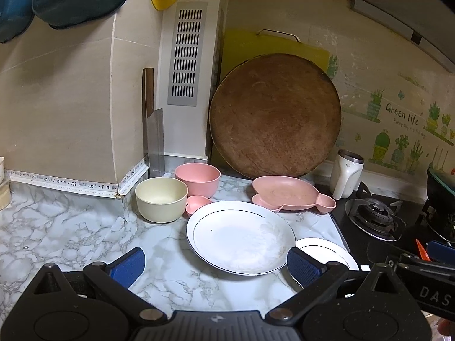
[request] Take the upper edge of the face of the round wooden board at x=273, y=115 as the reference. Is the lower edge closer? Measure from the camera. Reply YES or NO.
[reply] NO
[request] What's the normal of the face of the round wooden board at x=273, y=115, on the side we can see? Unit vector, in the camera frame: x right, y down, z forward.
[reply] x=0.05, y=0.46, z=-0.89
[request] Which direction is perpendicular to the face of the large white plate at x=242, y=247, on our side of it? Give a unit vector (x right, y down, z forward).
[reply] x=0.11, y=-0.91, z=-0.39
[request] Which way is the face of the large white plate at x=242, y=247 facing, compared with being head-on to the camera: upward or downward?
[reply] up
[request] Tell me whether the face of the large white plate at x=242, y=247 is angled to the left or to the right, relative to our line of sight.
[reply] right
